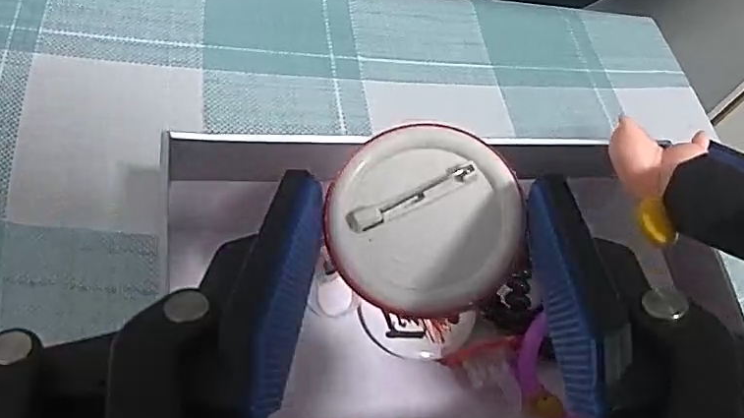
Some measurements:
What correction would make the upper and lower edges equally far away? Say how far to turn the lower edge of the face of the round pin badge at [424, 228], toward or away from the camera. Turn it 11 deg away from the camera.
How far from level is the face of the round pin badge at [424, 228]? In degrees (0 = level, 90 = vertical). 25 deg.
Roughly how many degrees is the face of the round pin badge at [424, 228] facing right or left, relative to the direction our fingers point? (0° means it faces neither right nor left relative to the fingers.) 0 deg.
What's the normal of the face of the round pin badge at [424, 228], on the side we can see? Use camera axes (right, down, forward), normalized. (-0.06, -0.22, -0.97)
